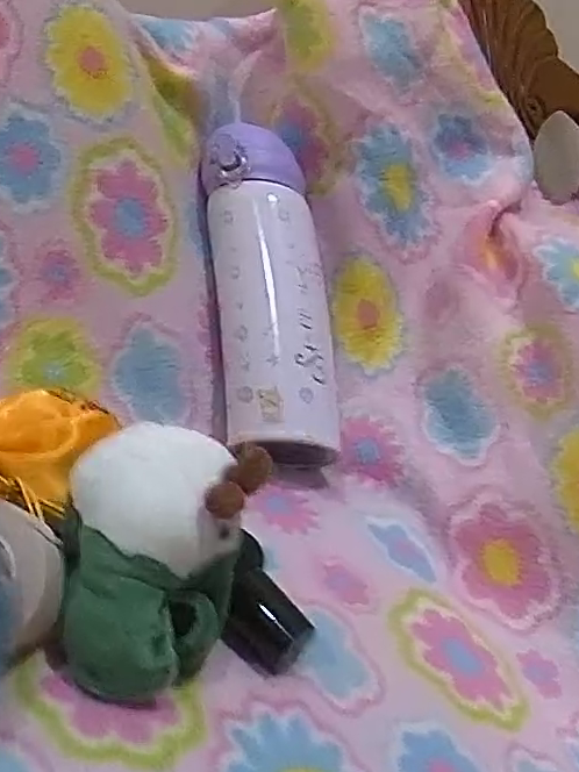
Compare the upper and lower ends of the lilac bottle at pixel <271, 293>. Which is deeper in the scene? upper
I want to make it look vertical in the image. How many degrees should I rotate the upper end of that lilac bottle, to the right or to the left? turn it right by 8°
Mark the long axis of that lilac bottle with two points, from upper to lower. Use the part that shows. <239, 123> and <287, 465>
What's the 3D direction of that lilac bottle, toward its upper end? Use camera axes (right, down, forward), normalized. (-0.03, -0.94, 0.34)
